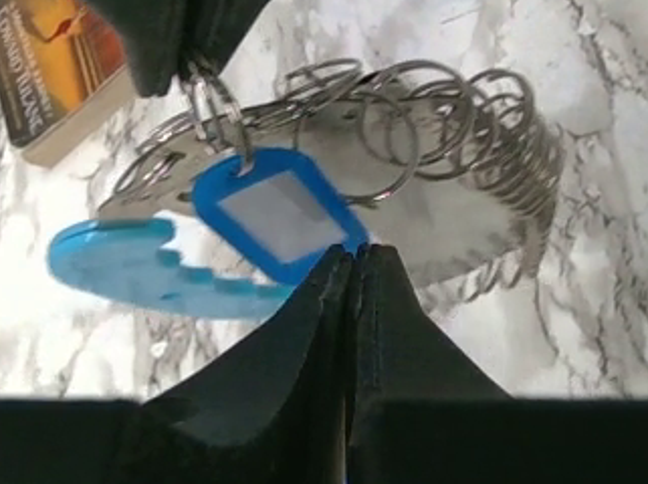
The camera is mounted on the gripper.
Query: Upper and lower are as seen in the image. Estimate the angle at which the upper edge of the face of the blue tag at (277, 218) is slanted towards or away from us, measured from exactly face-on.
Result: 45° towards
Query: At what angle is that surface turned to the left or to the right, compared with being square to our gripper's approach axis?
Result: 21° right
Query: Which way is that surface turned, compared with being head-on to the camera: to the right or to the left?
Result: Right
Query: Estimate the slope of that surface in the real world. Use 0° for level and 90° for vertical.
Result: 71°
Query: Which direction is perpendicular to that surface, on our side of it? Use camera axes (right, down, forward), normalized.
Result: (0.30, 0.70, -0.65)
